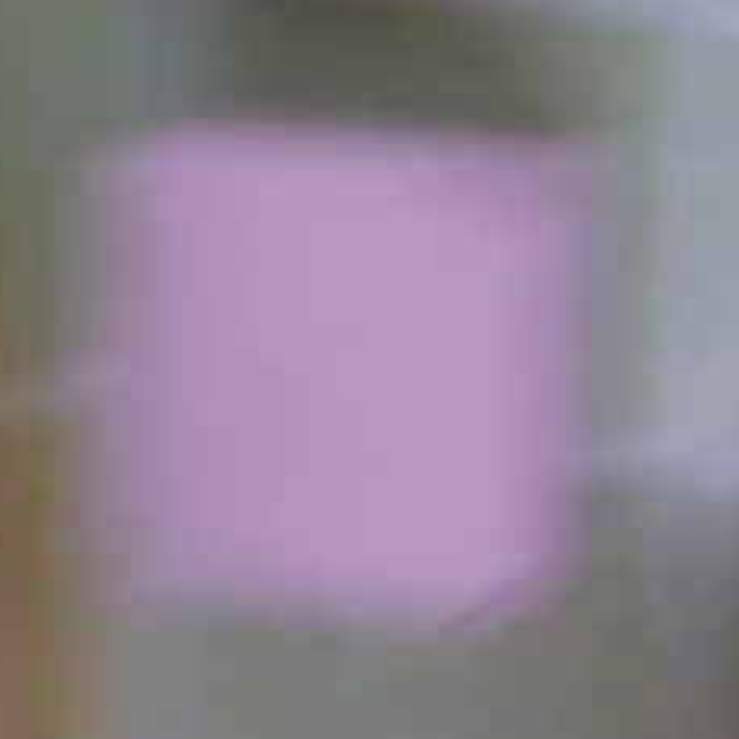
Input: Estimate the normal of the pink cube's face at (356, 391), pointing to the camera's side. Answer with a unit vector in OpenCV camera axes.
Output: (-0.26, 0.20, -0.94)
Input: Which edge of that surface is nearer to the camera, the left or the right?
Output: the right edge
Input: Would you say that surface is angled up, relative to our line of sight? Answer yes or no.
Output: no
